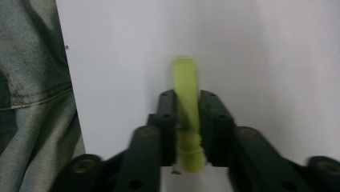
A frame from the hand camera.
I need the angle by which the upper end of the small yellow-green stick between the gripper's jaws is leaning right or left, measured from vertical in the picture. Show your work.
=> Ends: upper <183, 57>; lower <192, 172>
Result: 5 deg left.
